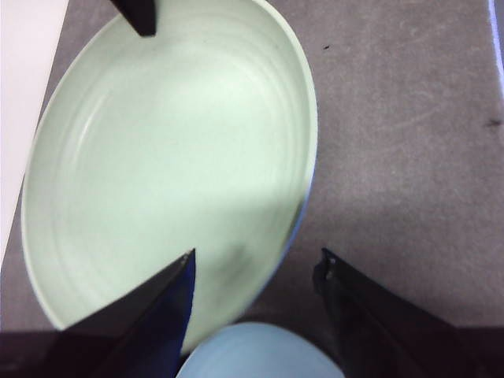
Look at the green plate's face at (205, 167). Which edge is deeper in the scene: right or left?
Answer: The left edge
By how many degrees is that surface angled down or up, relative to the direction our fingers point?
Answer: Up by 28°
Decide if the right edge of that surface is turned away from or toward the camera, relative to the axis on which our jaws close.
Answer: Toward the camera
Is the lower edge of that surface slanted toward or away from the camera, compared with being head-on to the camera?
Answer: Toward the camera
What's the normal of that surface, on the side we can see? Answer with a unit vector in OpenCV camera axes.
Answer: (-0.40, -0.12, -0.91)
